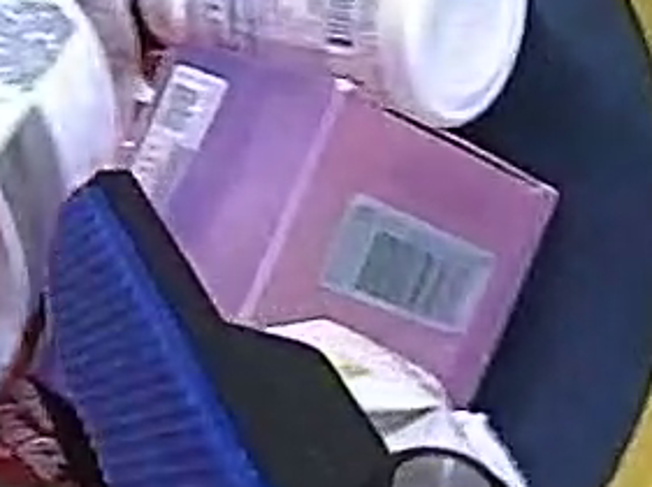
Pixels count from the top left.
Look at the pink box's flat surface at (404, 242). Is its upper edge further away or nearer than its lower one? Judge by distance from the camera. nearer
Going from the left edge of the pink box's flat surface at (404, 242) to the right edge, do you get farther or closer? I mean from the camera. farther
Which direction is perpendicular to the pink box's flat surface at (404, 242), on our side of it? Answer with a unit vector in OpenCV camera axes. (0.68, 0.23, -0.70)
